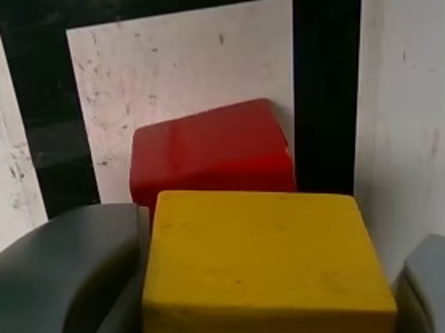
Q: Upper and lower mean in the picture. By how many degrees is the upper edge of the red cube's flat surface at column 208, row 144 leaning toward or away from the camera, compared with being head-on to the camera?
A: 67 degrees away
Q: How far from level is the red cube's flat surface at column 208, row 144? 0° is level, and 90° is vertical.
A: 89 degrees
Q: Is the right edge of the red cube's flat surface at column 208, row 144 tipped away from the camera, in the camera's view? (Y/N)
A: N
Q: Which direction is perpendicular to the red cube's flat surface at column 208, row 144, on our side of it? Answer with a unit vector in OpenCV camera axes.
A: [-0.17, -0.89, -0.42]
